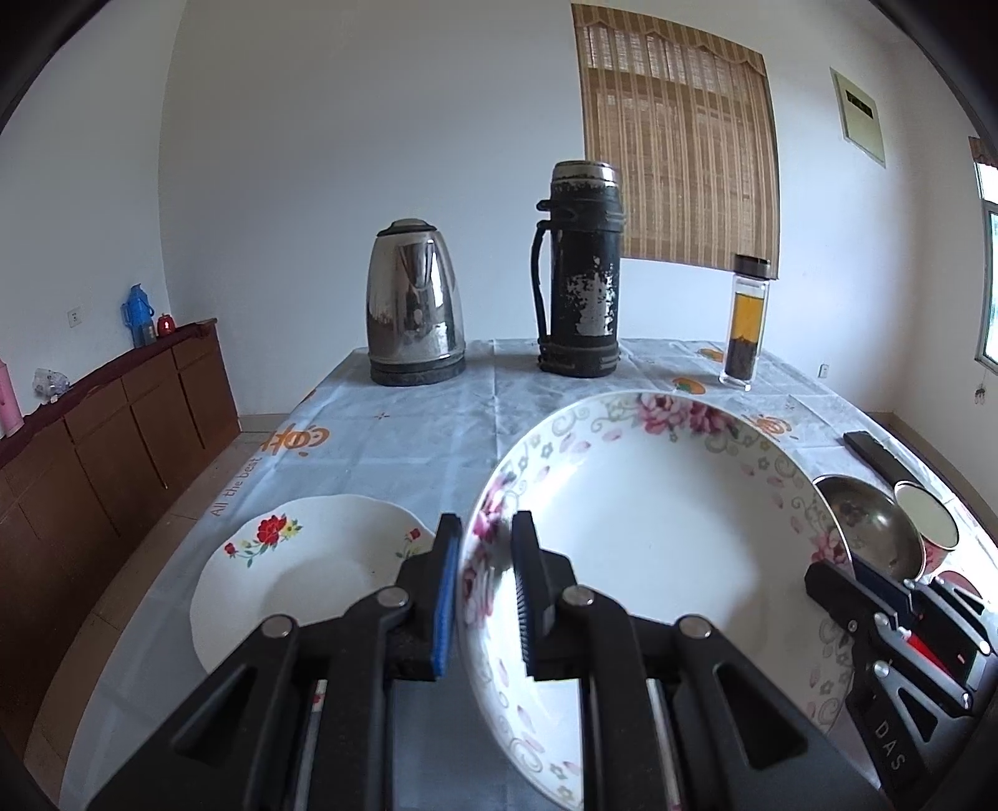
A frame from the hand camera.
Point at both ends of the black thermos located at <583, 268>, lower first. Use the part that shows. <577, 377> and <583, 159>
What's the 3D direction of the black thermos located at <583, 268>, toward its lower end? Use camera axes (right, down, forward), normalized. (0.01, 0.90, 0.43)
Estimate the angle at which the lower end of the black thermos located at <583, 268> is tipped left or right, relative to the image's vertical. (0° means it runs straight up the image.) 2° left
